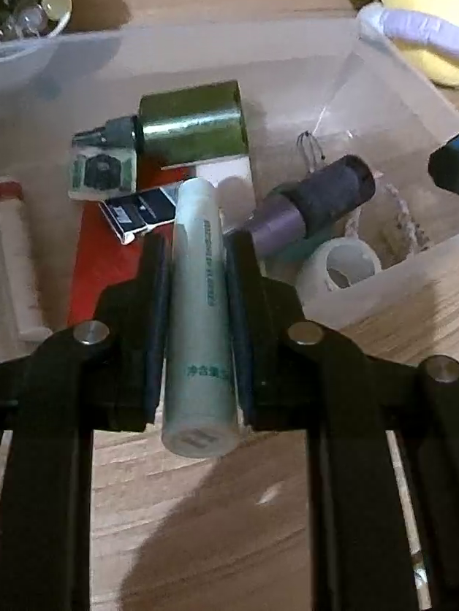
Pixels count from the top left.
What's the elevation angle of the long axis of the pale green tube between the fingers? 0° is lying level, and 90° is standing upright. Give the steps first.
Ends: lower 201,458; upper 196,179
Axis, upper to lower (right, down, forward): x=0.06, y=0.75, z=-0.66
Up: x=0.22, y=-0.39, z=-0.90
Result: 18 deg
